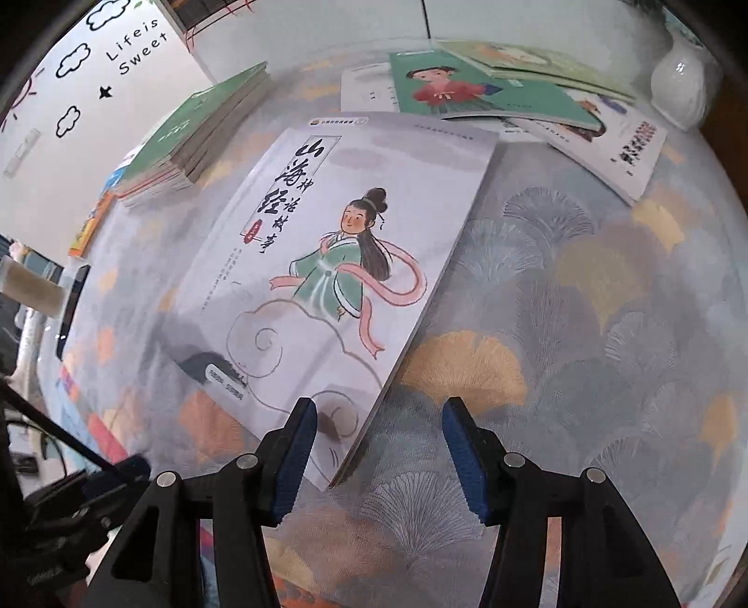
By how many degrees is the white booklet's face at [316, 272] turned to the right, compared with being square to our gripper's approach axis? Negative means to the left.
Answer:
-14
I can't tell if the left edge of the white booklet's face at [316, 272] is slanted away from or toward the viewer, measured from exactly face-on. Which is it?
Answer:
Away from the viewer
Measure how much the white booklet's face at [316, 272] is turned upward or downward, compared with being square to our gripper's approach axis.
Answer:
Upward by 32°
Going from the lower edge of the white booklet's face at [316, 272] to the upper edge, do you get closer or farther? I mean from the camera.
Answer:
Farther
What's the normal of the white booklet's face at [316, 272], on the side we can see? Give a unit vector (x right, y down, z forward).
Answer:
(-0.22, -0.36, -0.91)
